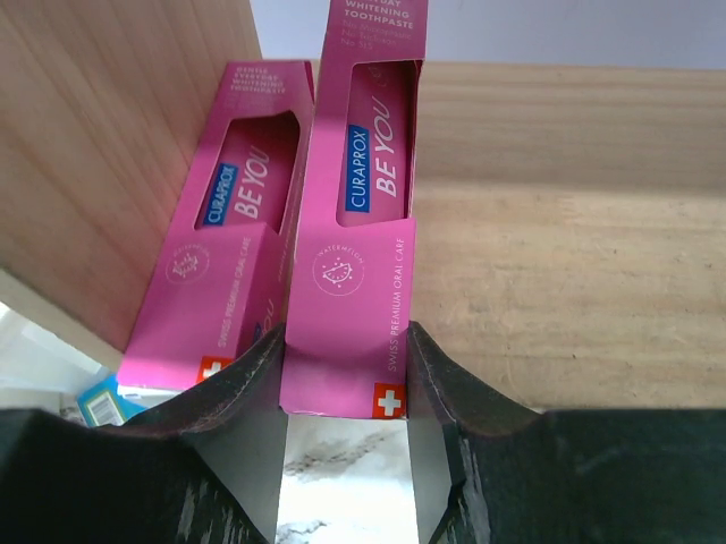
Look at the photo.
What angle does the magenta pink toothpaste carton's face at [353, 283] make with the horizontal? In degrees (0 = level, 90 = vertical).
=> 17 degrees
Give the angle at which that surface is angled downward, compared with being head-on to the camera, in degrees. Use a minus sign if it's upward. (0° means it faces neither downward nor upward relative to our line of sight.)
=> -13
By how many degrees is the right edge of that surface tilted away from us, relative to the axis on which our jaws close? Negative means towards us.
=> 5
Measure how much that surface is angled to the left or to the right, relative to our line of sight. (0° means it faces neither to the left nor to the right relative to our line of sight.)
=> To the right by 4 degrees
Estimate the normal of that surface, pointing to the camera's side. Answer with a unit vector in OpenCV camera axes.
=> x=0.08, y=-0.25, z=-0.97
